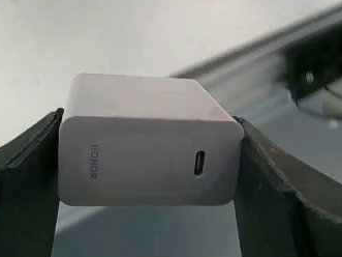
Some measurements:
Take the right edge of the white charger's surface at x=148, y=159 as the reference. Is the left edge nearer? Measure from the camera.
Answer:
Yep
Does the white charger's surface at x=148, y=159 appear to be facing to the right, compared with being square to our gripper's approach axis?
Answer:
Yep
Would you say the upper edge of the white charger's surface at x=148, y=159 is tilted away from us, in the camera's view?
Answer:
Nope
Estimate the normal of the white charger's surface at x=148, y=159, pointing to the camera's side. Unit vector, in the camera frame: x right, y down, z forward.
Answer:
[0.18, 0.29, -0.94]
